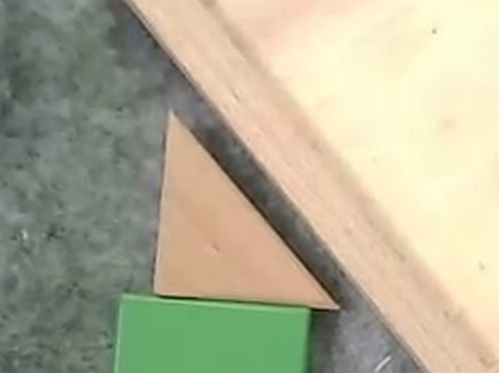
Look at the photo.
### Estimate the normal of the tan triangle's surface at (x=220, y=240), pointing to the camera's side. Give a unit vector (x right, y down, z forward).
(-0.07, -0.17, -0.98)

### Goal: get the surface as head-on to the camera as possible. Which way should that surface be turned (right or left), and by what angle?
Turn it 6 degrees right

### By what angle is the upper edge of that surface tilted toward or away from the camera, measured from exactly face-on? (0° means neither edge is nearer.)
7 degrees away

